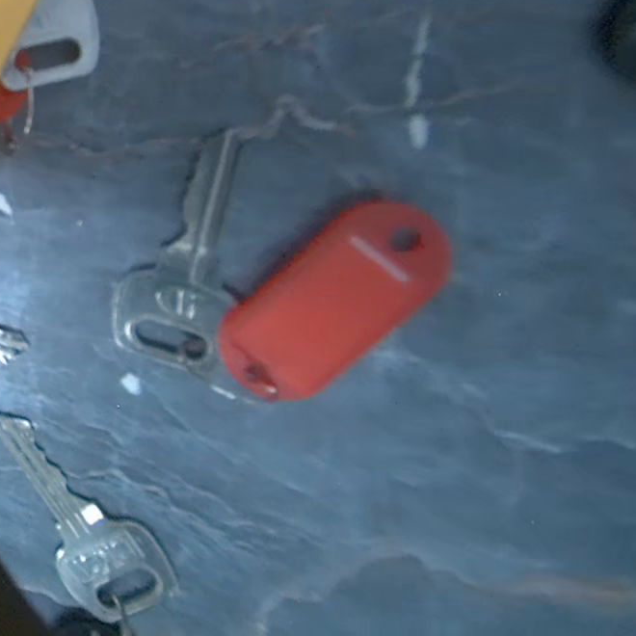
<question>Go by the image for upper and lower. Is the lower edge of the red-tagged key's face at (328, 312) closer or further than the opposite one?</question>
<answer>Further</answer>
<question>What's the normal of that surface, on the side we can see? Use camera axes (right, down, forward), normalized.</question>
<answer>(0.36, 0.38, -0.85)</answer>
